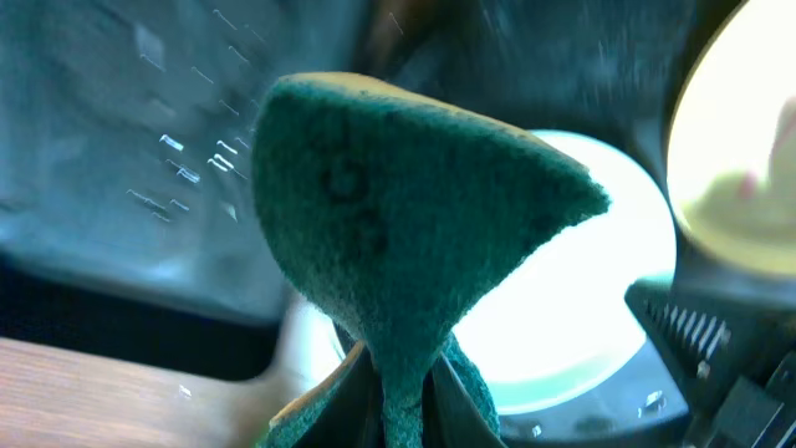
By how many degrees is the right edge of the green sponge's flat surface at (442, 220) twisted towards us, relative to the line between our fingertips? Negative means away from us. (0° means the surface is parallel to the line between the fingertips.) -3
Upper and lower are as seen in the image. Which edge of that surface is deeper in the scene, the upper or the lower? lower
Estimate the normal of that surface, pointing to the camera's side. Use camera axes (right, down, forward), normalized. [0.04, 0.25, -0.97]
